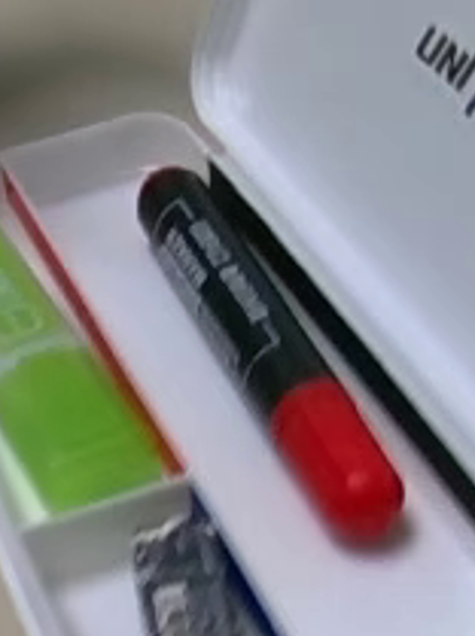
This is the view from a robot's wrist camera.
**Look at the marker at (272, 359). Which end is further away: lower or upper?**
upper

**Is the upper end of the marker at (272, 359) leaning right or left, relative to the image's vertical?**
left

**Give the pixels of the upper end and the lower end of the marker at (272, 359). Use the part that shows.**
(152, 175) and (387, 536)

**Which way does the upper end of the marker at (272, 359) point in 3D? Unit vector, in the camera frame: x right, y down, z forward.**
(-0.37, -0.55, 0.74)

